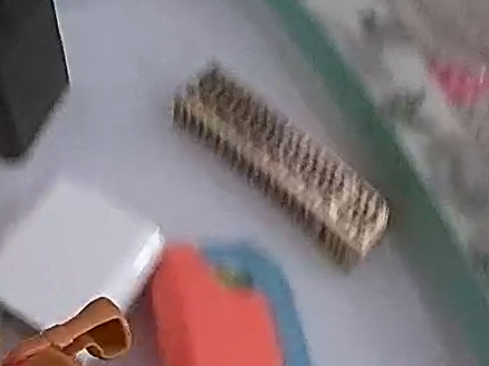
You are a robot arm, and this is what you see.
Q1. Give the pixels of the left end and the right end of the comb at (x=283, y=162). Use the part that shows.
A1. (x=183, y=85) and (x=379, y=243)

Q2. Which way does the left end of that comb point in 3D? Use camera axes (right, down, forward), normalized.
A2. (-0.76, -0.61, 0.22)

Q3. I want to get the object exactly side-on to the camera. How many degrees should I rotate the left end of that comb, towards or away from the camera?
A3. Turn it 11° towards the camera

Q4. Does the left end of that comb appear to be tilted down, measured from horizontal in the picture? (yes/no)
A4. No

